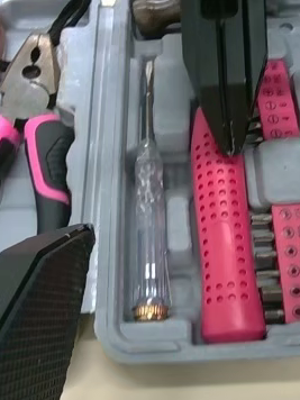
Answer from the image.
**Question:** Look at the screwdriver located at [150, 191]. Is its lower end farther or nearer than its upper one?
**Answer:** Nearer

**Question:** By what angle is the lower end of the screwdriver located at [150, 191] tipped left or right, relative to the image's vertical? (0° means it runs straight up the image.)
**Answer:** Right by 2°

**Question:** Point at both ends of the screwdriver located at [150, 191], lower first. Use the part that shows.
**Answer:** [155, 320] and [145, 59]

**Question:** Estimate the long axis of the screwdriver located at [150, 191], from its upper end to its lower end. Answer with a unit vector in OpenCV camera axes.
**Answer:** x=0.03, y=0.89, z=-0.46

